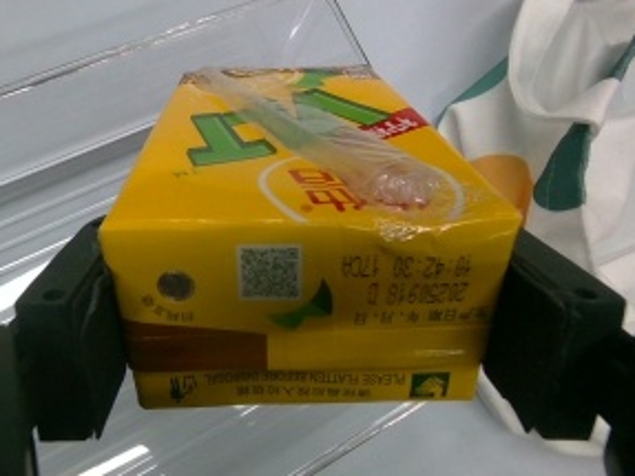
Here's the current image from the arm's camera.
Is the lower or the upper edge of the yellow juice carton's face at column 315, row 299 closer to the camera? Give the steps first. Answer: Normal (right, down, forward): [0.10, 0.47, -0.88]
Result: upper
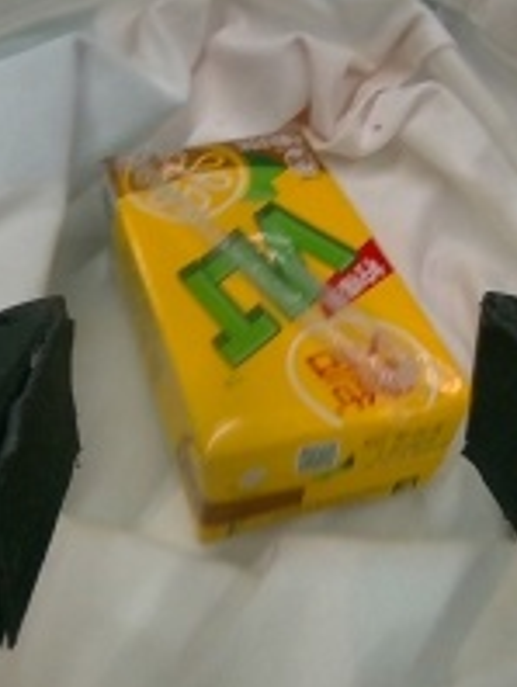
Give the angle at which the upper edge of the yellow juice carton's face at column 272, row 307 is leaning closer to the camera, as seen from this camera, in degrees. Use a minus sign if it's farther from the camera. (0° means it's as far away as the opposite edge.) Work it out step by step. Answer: Normal (right, down, forward): [0.12, -0.62, -0.77]
Result: -42
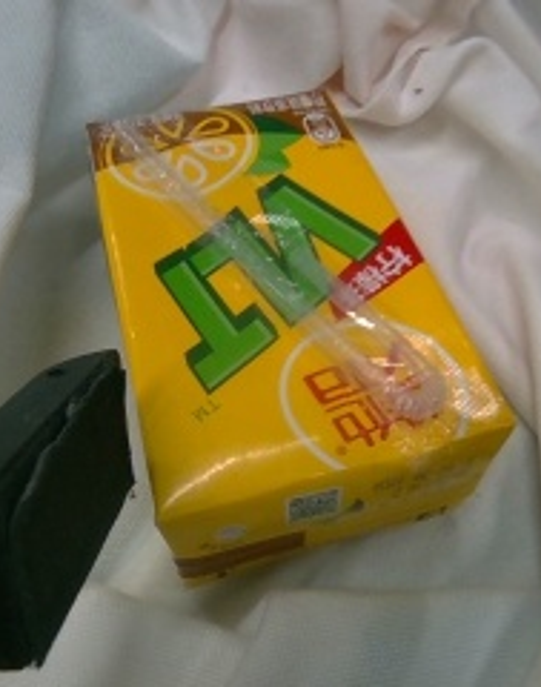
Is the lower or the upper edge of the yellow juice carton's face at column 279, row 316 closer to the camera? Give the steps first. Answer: Normal (right, down, forward): [0.03, -0.56, -0.83]
Result: lower
